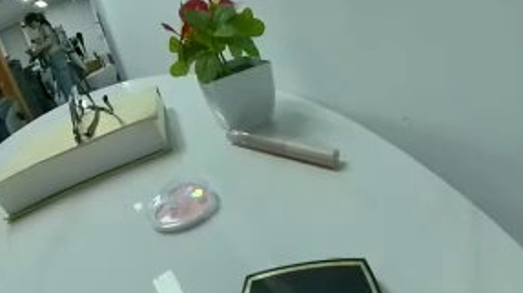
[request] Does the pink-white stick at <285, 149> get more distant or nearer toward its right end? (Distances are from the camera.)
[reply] Nearer
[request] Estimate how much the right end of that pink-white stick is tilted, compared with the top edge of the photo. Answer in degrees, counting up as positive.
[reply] -13
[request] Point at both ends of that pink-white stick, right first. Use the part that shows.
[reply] <342, 162> and <228, 136>
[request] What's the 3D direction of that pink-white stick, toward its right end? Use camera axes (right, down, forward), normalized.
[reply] x=0.77, y=0.18, z=-0.62
